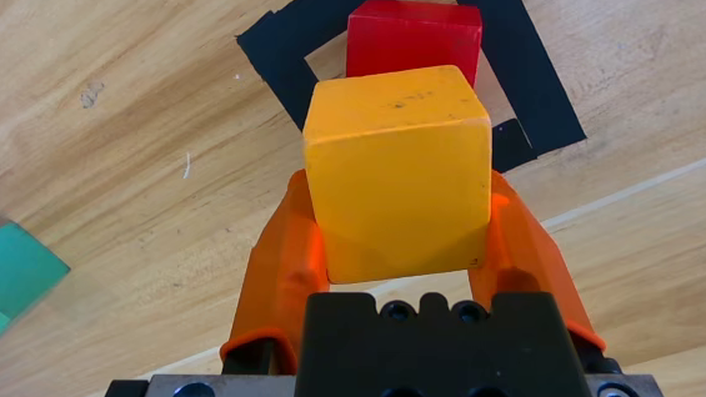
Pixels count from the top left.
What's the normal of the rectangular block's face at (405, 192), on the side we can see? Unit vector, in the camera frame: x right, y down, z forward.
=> (-0.03, 0.54, -0.84)
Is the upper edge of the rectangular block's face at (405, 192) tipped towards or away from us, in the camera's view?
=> Towards
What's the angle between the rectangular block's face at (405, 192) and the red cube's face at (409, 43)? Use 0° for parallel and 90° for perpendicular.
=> 11°
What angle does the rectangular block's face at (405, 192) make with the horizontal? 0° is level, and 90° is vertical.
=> 11°
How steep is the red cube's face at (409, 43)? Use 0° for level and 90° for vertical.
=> 3°
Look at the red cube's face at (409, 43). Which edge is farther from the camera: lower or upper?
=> Lower
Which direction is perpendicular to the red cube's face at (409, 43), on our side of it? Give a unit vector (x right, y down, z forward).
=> (-0.23, 0.53, -0.82)
